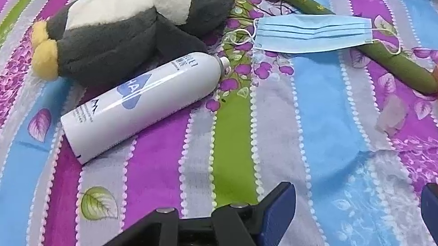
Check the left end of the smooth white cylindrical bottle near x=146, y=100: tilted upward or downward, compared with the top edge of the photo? downward
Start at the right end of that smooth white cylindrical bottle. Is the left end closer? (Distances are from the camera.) yes
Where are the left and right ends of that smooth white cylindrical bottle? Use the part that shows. x=69, y=143 and x=228, y=61
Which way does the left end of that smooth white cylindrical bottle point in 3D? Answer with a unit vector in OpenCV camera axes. x=-0.81, y=0.45, z=-0.37
